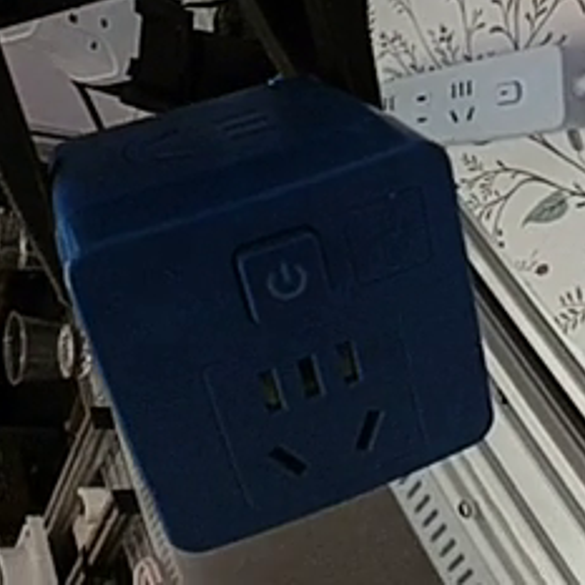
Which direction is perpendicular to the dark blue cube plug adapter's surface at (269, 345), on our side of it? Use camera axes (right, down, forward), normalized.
[0.29, 0.36, -0.89]
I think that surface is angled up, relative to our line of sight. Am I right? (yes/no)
No
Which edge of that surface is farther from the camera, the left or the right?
Right
